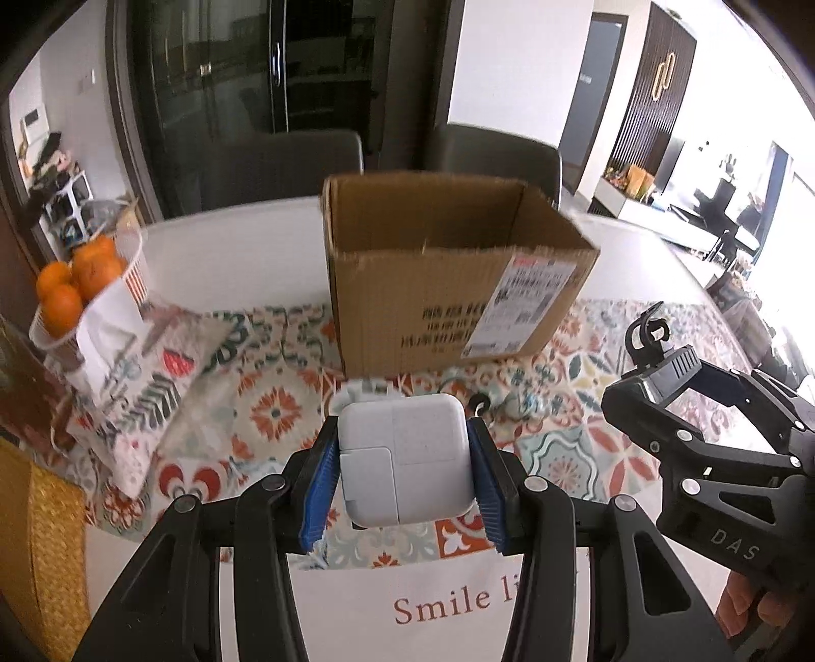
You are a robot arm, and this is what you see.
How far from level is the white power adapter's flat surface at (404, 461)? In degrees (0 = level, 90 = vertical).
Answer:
20 degrees
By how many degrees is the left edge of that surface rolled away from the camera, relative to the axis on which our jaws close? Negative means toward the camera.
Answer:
-1
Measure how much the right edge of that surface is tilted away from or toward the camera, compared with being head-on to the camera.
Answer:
Away by 2 degrees
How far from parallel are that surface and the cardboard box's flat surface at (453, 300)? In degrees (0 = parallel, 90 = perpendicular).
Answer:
71 degrees
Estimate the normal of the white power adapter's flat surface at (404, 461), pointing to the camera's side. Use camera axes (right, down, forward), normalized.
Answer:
[0.05, -0.34, -0.94]
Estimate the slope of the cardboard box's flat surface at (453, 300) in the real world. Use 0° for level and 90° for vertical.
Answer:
89 degrees
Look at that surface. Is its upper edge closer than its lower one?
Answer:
Yes
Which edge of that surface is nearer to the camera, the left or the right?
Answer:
Left
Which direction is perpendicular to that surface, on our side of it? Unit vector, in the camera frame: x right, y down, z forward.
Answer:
[0.21, 0.76, -0.61]
